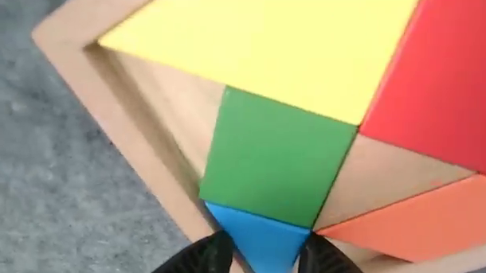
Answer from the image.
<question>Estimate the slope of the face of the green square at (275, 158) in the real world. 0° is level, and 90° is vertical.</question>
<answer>3 deg</answer>
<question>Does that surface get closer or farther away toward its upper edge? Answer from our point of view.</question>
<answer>Closer</answer>
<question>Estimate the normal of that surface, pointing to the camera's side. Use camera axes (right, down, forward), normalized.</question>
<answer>x=-0.16, y=0.42, z=-0.90</answer>
